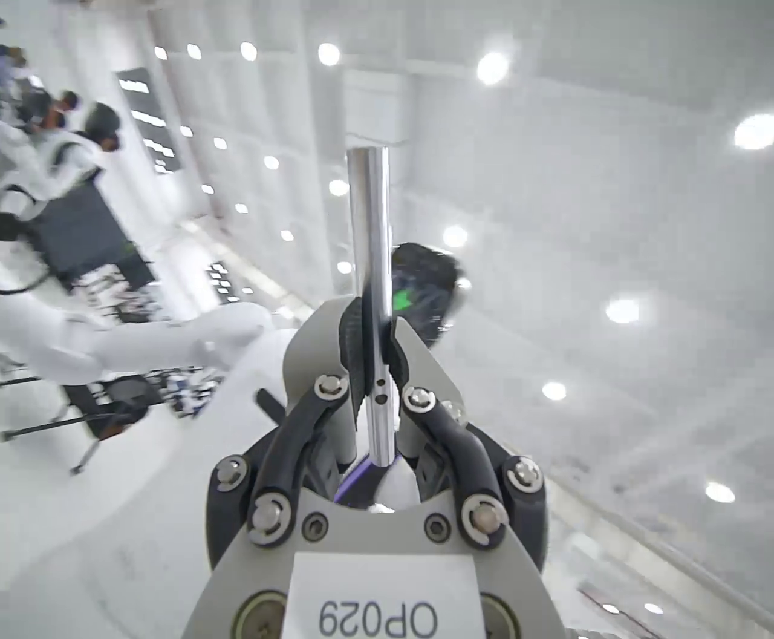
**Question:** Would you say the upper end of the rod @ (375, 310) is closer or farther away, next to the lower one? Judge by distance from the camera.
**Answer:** Closer

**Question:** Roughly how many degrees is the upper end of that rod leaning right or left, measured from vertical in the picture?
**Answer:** Left by 3 deg

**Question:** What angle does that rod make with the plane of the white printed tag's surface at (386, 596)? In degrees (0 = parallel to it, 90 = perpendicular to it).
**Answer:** 72 deg

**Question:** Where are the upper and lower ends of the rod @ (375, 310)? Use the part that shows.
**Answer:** (367, 147) and (382, 466)

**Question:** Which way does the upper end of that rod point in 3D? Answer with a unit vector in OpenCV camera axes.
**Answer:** x=-0.03, y=-0.94, z=-0.33

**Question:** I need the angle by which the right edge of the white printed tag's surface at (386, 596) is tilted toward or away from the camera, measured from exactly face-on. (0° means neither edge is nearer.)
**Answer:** Away from the camera by 3 deg

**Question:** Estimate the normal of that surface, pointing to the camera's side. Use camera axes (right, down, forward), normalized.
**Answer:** x=0.04, y=-0.80, z=-0.60

